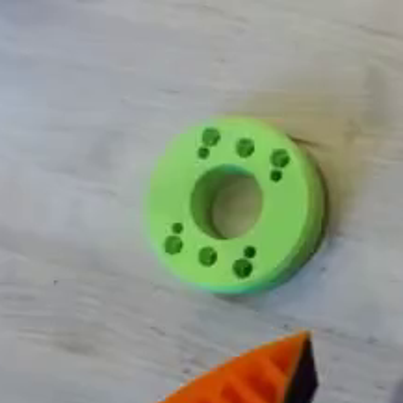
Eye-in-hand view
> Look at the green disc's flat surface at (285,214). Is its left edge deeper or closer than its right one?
deeper
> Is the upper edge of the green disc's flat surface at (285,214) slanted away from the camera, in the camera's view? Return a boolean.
true
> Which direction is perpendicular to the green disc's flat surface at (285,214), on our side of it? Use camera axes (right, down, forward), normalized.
[-0.46, -0.22, -0.86]
